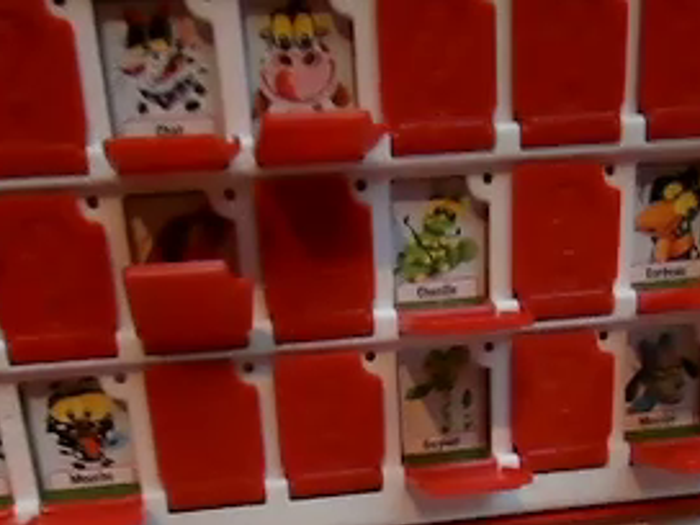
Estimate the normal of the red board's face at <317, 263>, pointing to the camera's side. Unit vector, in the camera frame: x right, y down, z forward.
(0.17, -0.03, -0.99)
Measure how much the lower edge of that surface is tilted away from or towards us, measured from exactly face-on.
2° towards us
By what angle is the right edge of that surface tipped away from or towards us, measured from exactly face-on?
8° away from us
